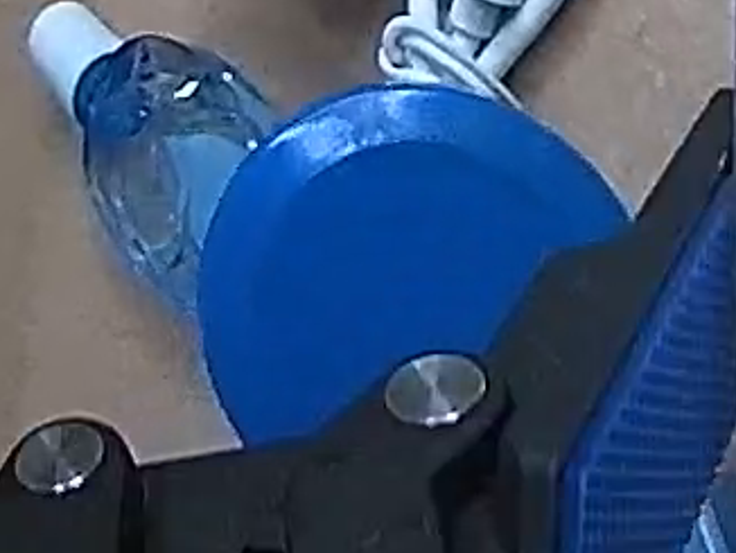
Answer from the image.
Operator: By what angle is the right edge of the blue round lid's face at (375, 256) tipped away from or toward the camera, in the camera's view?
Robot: 0°.
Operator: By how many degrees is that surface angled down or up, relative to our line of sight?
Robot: Down by 9°.
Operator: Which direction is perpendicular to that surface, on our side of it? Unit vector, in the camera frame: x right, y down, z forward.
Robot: (0.00, 0.17, -0.99)
